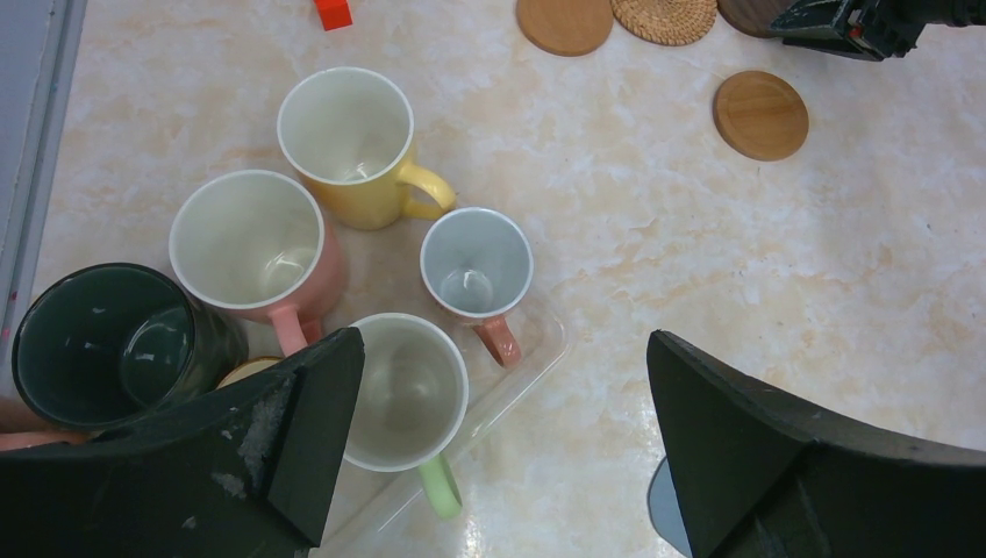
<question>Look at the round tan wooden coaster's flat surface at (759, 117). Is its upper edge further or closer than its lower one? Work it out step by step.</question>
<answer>Normal (right, down, forward): [0.10, -0.24, -0.97]
Result: further</answer>
